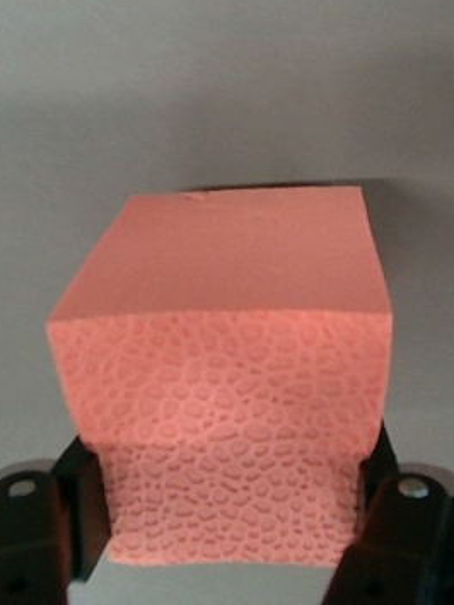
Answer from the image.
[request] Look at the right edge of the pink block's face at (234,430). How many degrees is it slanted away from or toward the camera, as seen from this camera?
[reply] Toward by 7°.
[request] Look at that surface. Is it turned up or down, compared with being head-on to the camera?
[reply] Down.
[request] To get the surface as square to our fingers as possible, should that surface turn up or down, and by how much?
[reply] Turn it up by 15°.
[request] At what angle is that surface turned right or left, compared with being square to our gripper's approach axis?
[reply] Left by 2°.
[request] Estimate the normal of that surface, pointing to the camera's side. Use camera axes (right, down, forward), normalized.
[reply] x=-0.10, y=0.49, z=-0.87
